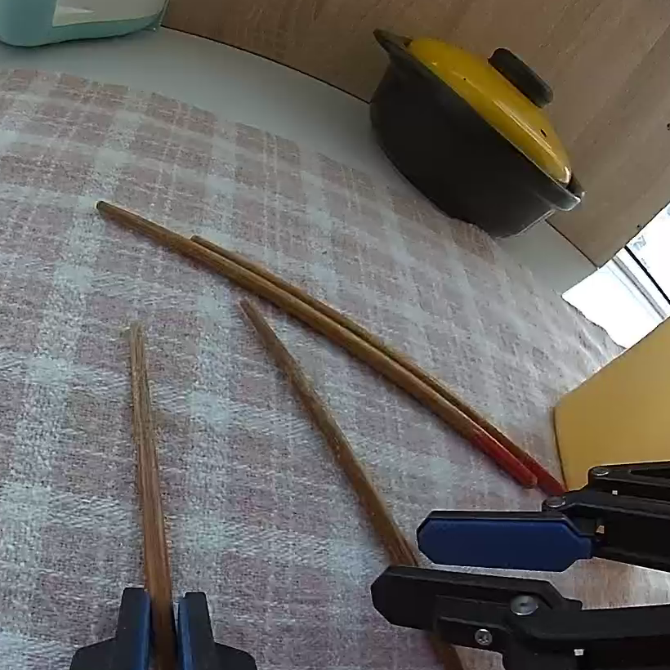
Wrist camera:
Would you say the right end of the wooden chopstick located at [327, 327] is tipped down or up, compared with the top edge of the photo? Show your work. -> Ends: right [535, 484]; left [96, 203]
Result: Down
